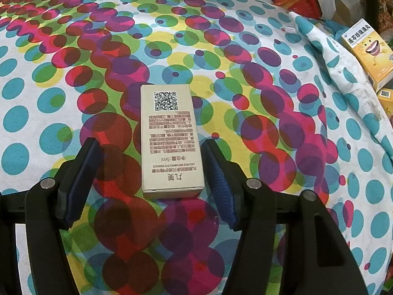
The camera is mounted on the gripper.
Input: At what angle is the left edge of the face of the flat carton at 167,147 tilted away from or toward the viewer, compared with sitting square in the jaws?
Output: 1 degree away
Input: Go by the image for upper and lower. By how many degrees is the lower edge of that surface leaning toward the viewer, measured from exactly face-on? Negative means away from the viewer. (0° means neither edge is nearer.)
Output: 20
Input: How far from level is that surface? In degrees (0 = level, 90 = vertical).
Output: 3 degrees
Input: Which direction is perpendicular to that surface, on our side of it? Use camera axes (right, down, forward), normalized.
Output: (0.18, -0.34, -0.93)
